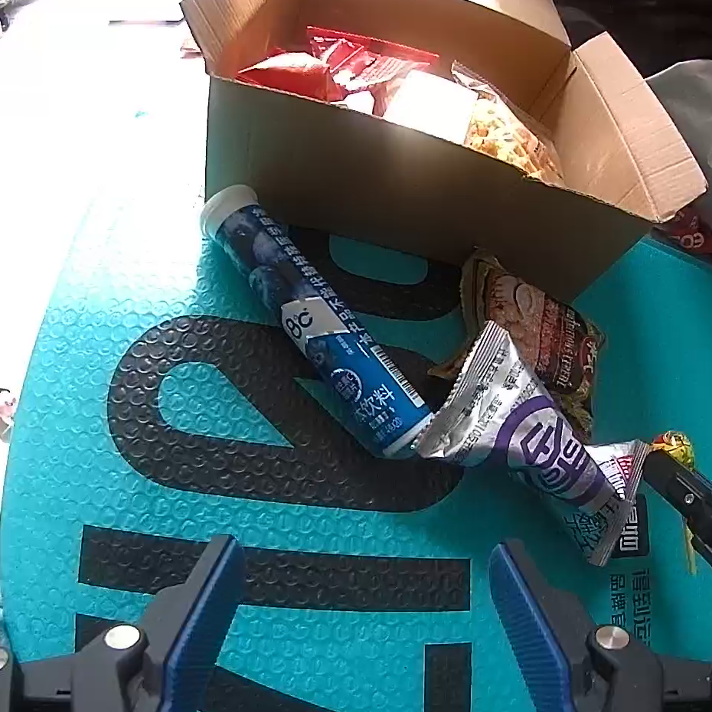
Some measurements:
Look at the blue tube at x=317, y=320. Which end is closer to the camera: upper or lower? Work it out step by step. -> Ends: upper x=216, y=194; lower x=418, y=448
Axis, lower to upper (right, down, forward): x=-0.61, y=-0.78, z=0.16
Result: lower
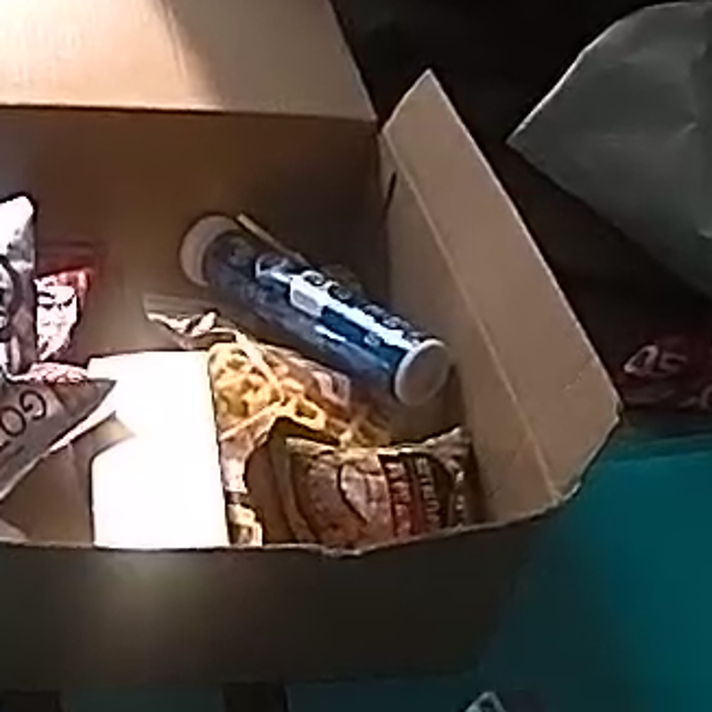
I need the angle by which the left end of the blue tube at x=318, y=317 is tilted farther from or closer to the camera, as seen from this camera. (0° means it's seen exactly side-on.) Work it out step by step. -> Ends: left x=183, y=238; right x=452, y=397
Axis, right to left (right, down, forward): x=-0.68, y=-0.41, z=0.61
Result: 40° farther
